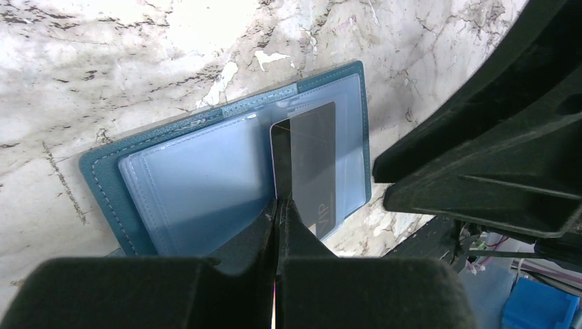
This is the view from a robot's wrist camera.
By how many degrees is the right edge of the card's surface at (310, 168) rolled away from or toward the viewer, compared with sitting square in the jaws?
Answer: away by 43°
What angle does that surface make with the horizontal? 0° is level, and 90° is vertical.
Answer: 4°
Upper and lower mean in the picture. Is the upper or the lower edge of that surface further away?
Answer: lower
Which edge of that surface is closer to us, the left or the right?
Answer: left
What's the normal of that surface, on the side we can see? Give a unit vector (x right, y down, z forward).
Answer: x=0.68, y=0.18, z=-0.71
